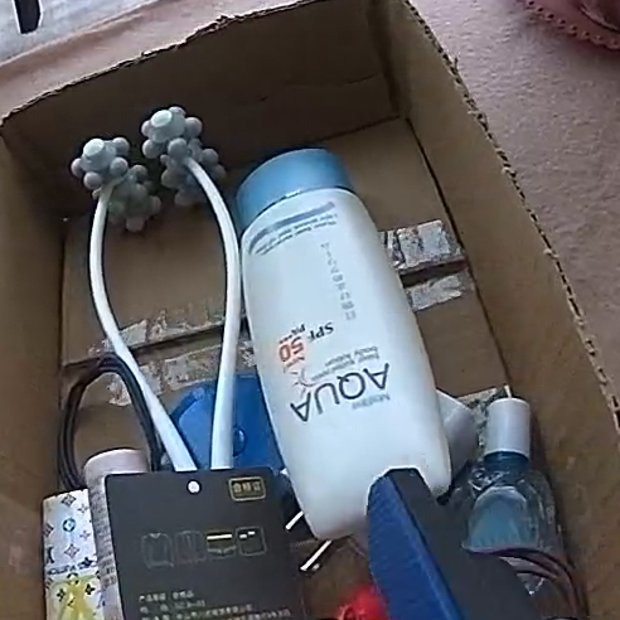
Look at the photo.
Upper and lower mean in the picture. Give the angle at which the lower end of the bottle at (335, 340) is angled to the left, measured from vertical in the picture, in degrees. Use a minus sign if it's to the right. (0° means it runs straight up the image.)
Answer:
-15
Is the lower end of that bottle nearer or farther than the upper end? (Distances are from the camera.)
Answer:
Nearer.
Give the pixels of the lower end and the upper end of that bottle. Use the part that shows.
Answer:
(383, 527) and (281, 154)
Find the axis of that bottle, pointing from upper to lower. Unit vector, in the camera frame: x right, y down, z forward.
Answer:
[0.19, 0.71, -0.68]
